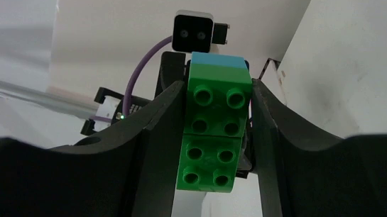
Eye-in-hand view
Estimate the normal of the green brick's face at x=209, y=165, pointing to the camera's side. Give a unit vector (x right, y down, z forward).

[-0.05, 0.48, -0.87]

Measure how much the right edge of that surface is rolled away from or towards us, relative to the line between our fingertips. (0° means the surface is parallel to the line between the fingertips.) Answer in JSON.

{"direction": "away", "degrees": 4}

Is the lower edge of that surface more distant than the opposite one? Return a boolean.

true

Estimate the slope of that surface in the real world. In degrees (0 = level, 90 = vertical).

90°

